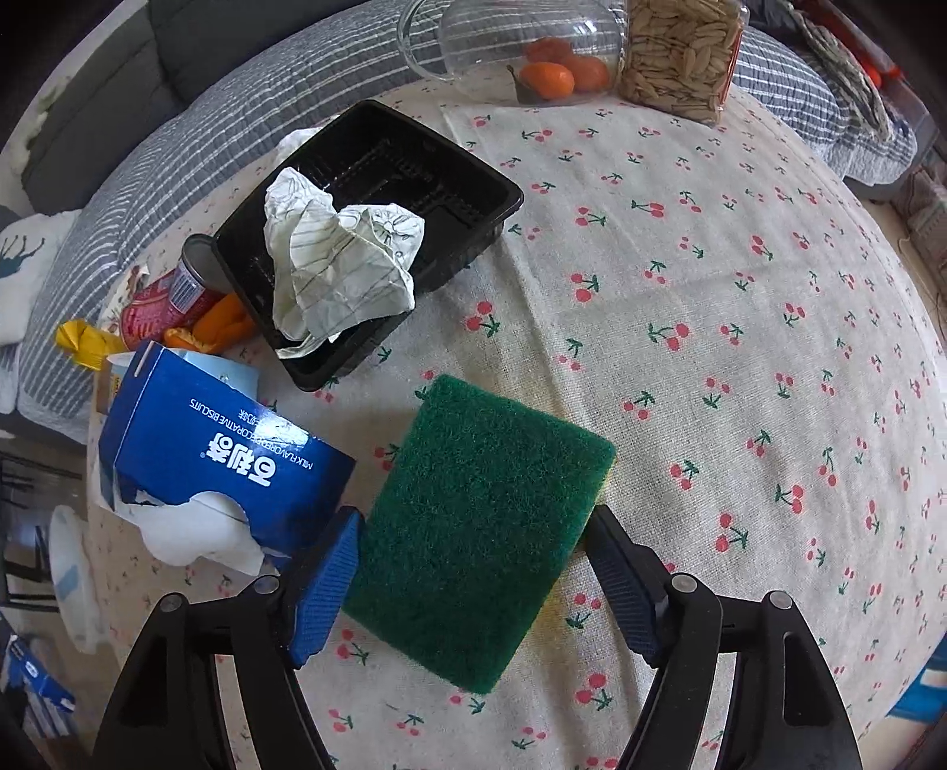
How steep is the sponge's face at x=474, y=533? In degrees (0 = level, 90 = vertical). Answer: 5 degrees
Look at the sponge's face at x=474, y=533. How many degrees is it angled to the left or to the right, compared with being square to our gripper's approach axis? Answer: 16 degrees left
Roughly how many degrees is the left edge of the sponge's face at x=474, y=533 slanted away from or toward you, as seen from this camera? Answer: 14 degrees away
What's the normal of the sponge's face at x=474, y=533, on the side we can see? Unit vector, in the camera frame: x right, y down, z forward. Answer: x=-0.25, y=-0.31, z=-0.92
